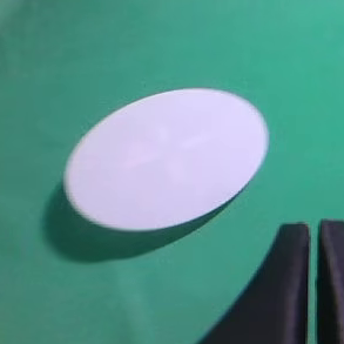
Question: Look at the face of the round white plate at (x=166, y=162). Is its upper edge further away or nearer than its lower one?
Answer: Further away

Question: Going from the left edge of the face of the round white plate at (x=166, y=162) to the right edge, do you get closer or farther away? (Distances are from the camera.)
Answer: Closer

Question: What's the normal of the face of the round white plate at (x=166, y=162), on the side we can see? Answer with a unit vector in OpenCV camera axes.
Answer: [-0.29, -0.68, -0.67]

